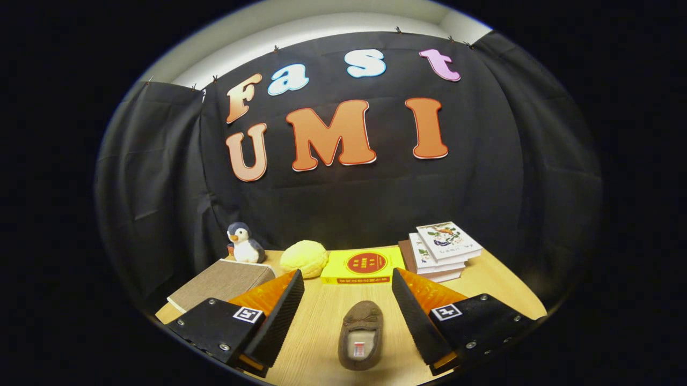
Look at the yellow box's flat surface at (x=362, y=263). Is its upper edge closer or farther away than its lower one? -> Farther away
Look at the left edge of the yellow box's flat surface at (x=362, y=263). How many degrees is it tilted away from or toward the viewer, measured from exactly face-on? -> 8° away from the viewer
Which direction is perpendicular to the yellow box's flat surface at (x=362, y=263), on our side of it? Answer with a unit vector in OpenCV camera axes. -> x=-0.13, y=-0.97, z=-0.21
